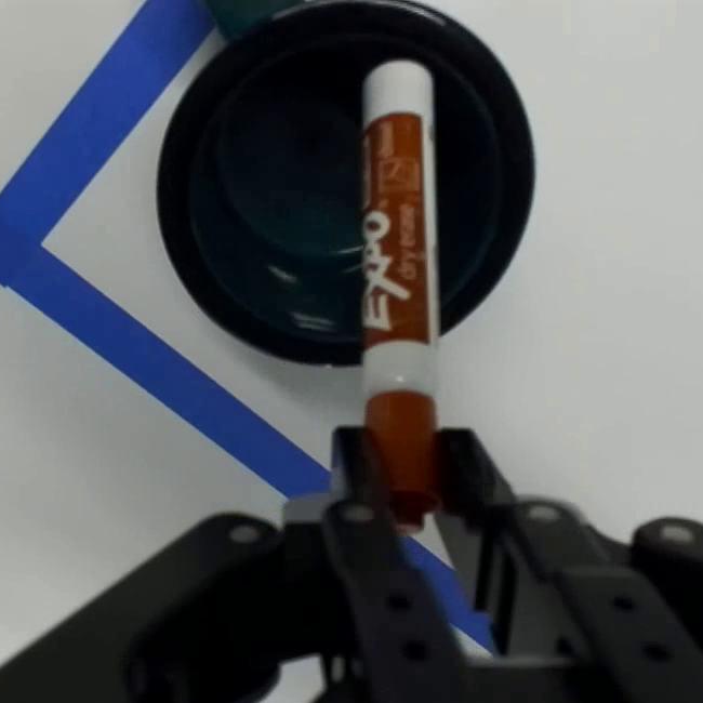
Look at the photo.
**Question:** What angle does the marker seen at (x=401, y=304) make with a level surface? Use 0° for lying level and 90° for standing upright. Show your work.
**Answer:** Ends: upper (x=395, y=60); lower (x=406, y=532)
Axis, lower to upper (right, down, forward): (-0.01, -0.95, 0.31)
Up: (0.09, 0.38, -0.92)
Result: 41°.

